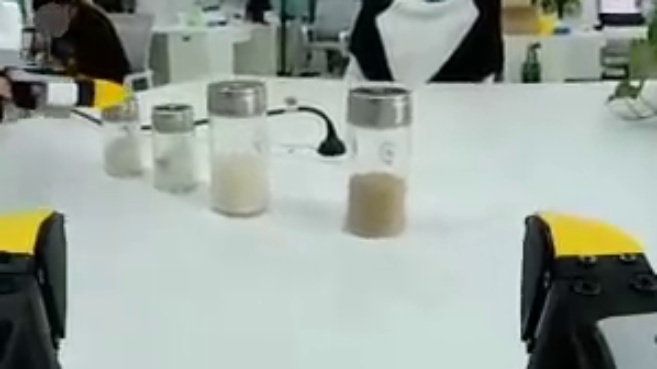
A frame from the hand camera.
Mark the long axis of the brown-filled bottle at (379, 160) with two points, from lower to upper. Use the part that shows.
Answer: (375, 238) and (381, 82)
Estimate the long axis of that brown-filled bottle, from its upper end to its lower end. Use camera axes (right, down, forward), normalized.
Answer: (-0.01, 0.93, 0.37)
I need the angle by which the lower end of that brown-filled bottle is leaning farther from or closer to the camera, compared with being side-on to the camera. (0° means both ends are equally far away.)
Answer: 19 degrees farther.
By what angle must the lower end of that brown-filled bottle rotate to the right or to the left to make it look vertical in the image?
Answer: Turn it 2 degrees right.
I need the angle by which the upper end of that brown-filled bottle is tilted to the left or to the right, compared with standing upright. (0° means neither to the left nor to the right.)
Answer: 0 degrees.
